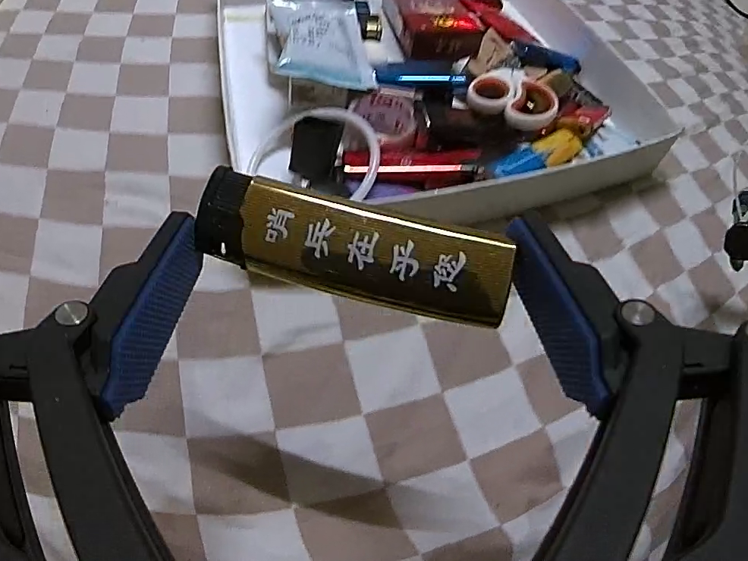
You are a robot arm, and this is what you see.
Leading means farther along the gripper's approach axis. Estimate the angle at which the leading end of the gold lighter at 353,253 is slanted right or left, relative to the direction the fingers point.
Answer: 75° left
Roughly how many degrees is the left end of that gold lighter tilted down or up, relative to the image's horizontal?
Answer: 15° up
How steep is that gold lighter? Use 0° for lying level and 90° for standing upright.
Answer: 6°
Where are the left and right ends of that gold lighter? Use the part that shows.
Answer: 199,206 and 510,287
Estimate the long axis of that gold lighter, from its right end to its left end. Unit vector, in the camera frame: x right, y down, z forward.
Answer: (-0.97, -0.25, 0.05)
